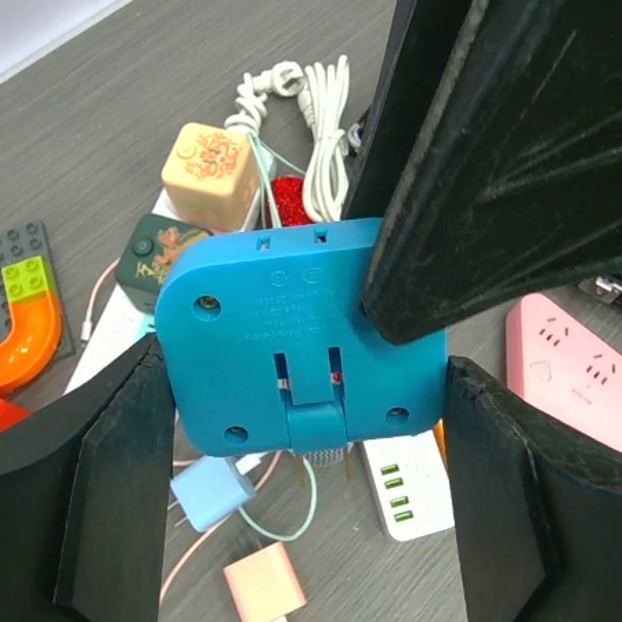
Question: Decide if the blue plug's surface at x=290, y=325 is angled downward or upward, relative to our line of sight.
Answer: Downward.

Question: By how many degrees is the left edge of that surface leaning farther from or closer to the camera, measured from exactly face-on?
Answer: 2 degrees farther from the camera.

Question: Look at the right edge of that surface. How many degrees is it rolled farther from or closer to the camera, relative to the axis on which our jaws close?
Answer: 2 degrees farther from the camera.

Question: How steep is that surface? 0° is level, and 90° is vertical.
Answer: 53 degrees.

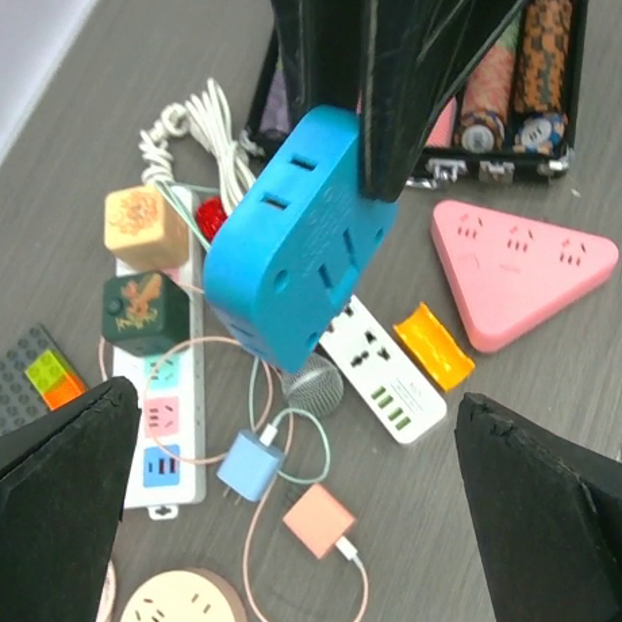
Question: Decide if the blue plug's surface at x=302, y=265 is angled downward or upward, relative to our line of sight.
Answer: Downward.

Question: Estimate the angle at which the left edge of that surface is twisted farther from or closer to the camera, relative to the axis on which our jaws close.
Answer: 53 degrees closer to the camera.

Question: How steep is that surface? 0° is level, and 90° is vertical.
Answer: 82 degrees.

